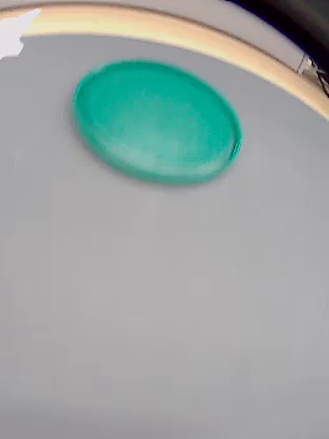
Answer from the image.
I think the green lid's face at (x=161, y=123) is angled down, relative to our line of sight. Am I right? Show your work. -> Normal (right, down, forward): x=0.18, y=-0.35, z=-0.92
Result: no
